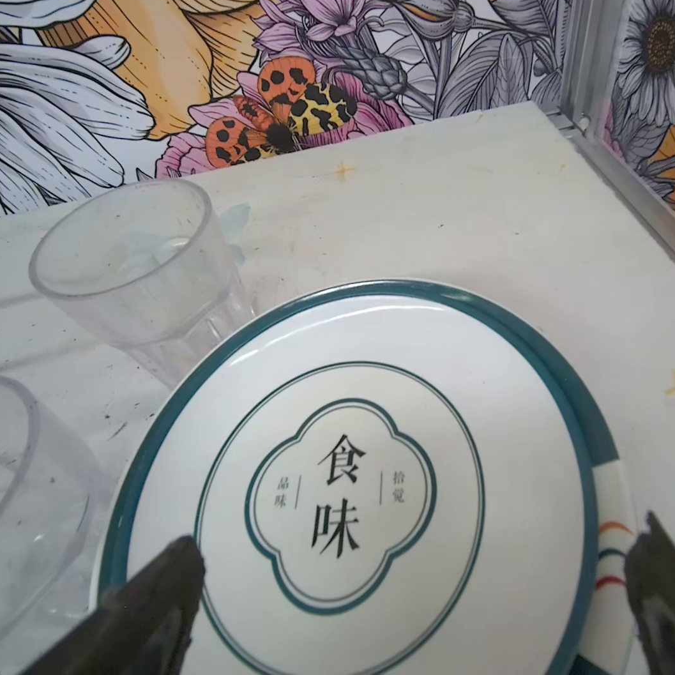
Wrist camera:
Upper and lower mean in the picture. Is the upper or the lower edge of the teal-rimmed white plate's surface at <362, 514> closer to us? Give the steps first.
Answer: Normal (right, down, forward): (-0.27, -0.59, -0.77)
Result: the lower edge
